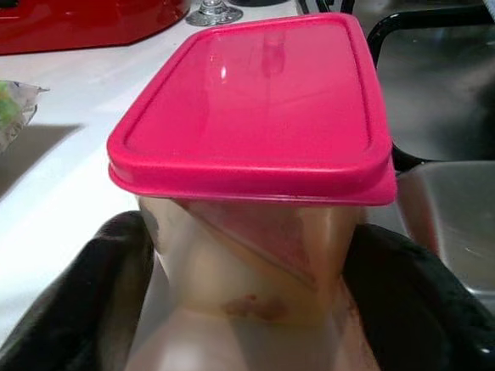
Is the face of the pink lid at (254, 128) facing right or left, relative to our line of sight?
left
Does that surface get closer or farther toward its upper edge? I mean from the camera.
farther
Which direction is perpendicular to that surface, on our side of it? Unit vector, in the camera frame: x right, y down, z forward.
x=-0.08, y=-0.78, z=-0.61
